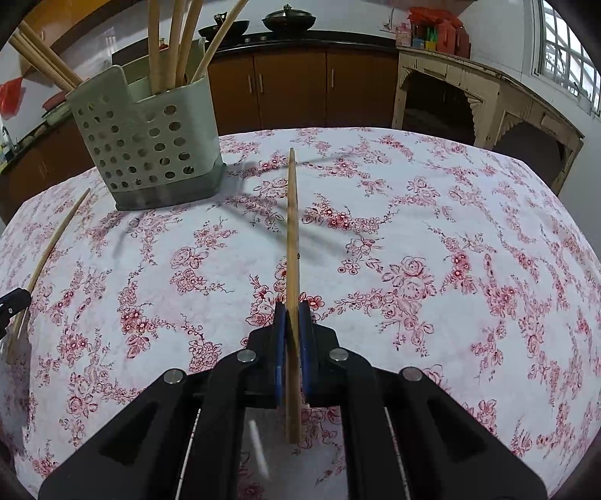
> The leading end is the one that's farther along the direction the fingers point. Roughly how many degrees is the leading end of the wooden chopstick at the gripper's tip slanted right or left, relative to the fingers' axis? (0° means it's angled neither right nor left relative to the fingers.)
0°
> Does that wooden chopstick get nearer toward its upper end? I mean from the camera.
no
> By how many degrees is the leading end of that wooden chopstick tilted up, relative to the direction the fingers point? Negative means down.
35
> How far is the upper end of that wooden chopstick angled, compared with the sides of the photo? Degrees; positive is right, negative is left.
0
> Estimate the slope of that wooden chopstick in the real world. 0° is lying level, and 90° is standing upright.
0°
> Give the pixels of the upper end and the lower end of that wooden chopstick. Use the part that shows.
(292, 147) and (293, 443)
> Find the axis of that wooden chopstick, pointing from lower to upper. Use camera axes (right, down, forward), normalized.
(-0.02, -0.77, 0.64)
